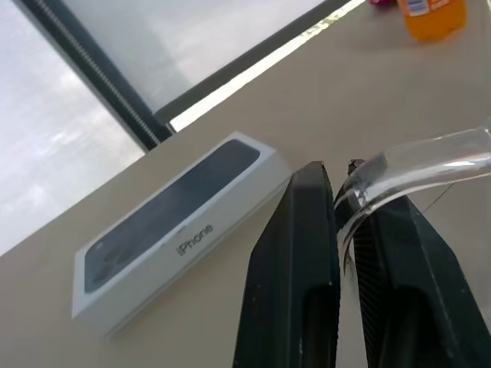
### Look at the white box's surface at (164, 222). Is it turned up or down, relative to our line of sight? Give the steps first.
Normal (right, down, forward): (-0.52, -0.71, -0.47)
Result: Up.

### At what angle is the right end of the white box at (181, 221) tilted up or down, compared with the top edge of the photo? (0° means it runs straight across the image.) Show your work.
Ends: right (272, 146); left (69, 314)
Result: Up by 40 degrees.

